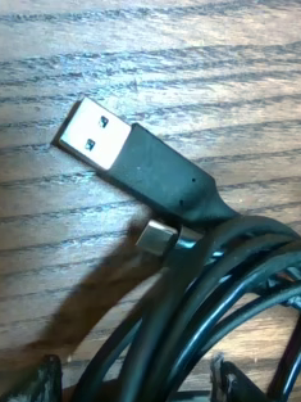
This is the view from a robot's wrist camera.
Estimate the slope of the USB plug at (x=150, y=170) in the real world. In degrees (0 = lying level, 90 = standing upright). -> 2°
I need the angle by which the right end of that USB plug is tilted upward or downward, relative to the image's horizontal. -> 33° down
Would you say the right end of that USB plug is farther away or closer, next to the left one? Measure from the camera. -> Farther away
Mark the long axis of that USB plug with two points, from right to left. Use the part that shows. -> (x=231, y=222) and (x=68, y=117)
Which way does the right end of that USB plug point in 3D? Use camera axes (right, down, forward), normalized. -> (0.81, 0.50, 0.29)
